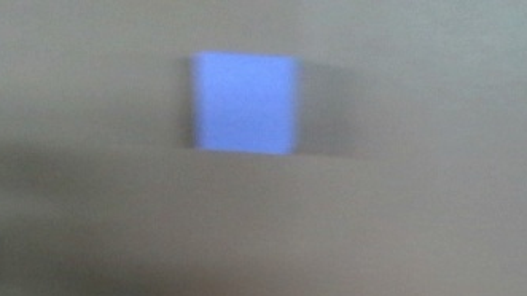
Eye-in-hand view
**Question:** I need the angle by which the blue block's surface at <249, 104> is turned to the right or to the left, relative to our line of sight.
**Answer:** To the left by 10 degrees.

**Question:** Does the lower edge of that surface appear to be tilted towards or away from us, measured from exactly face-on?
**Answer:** Away from us.

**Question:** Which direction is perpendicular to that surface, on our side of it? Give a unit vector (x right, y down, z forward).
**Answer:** [-0.15, 0.20, -0.97]

